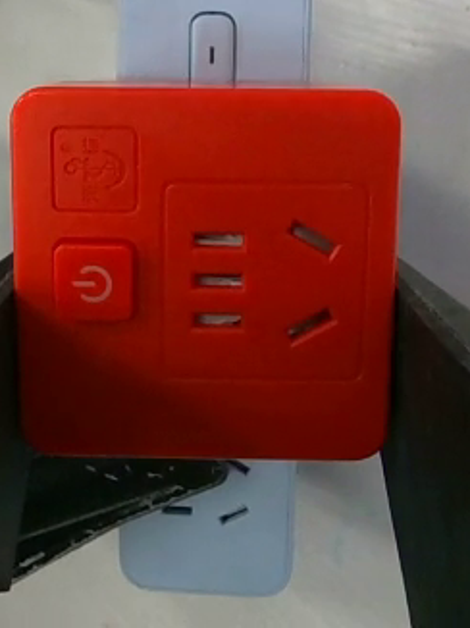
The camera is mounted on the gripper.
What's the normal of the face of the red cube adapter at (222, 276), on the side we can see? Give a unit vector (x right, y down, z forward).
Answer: (-0.01, 0.24, -0.97)
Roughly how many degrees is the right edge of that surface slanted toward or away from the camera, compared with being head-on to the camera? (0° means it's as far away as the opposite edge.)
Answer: 2° toward the camera
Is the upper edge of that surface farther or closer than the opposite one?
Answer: closer
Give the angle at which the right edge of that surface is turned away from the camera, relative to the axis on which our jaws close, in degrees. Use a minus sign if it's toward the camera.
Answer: -2
